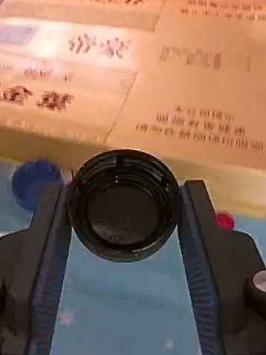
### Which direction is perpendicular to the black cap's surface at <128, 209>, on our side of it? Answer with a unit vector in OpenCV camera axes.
[-0.14, -0.01, -0.99]

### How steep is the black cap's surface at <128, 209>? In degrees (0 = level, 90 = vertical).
34°.

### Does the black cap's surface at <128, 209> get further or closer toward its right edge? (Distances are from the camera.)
Closer.

